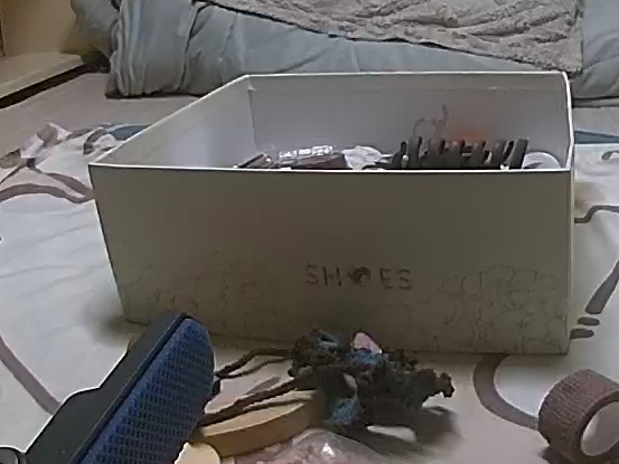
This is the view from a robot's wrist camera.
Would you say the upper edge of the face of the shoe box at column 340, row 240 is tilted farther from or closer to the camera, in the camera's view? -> closer to the camera
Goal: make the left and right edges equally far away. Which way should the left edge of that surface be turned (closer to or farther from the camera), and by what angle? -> turn it 18 degrees closer to the camera
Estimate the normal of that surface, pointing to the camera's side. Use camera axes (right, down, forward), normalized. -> (-0.32, 0.42, -0.85)
